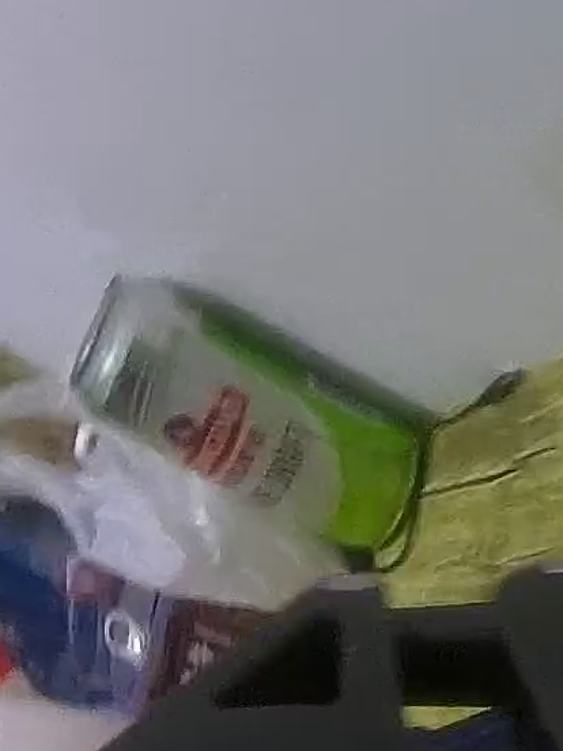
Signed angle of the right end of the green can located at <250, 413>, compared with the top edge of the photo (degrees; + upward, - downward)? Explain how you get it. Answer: Ends: right <415, 498>; left <93, 319>
Result: -29
